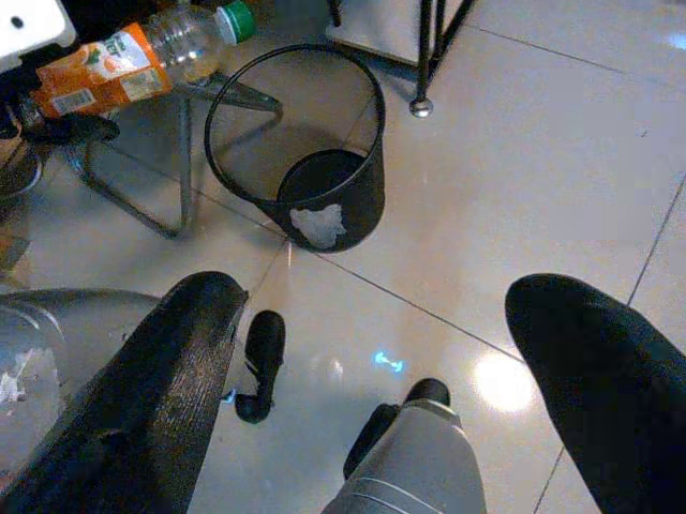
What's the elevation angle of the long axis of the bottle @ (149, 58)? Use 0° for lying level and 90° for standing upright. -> 12 deg
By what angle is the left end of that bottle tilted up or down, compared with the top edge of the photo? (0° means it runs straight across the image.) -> down by 22 deg
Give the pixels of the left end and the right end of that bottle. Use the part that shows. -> (36, 104) and (251, 16)
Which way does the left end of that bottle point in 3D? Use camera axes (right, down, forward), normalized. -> [-0.88, 0.45, -0.14]
